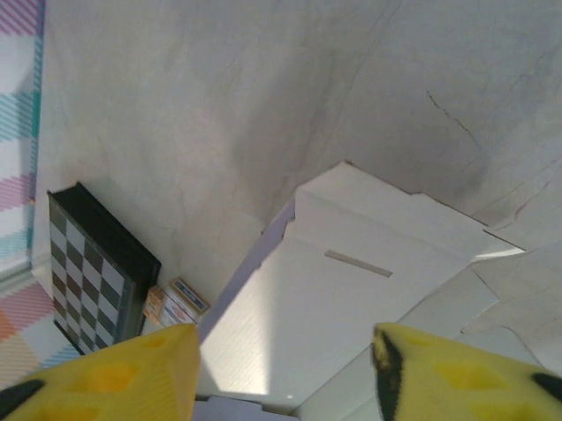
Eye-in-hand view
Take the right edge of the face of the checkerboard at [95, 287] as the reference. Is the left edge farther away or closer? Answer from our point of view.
farther away
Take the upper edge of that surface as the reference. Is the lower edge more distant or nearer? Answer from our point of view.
more distant
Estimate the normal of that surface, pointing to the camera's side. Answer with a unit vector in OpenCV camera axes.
[-0.54, 0.37, -0.76]
